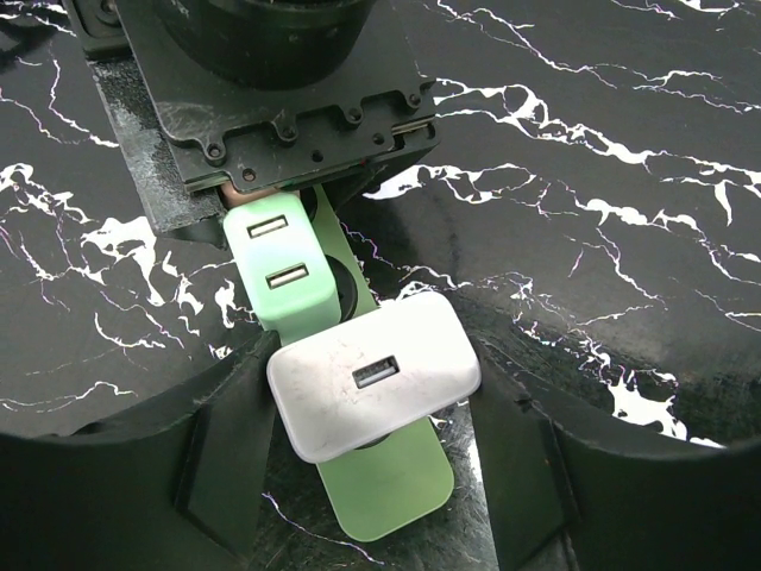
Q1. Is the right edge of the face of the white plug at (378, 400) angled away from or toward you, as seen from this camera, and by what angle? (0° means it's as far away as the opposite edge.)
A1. away by 4°

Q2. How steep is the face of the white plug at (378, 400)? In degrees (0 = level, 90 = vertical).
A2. 8°

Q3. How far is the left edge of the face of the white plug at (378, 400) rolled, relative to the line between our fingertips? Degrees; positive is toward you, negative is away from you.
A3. 4

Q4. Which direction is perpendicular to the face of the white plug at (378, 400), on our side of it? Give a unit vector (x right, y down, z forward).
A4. (0.07, -0.33, -0.94)

